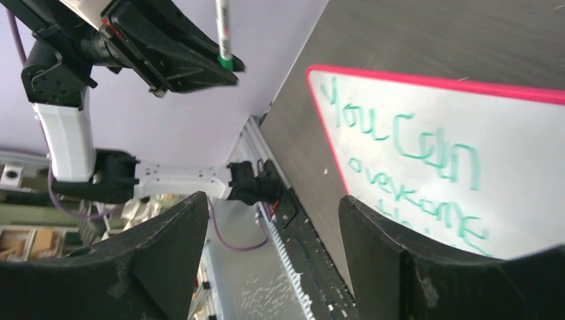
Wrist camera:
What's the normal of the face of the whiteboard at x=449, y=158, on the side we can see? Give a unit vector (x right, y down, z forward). (-0.81, 0.54, -0.23)
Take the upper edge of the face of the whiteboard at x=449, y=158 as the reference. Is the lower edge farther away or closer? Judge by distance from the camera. farther away
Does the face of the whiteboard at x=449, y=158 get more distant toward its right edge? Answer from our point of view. no
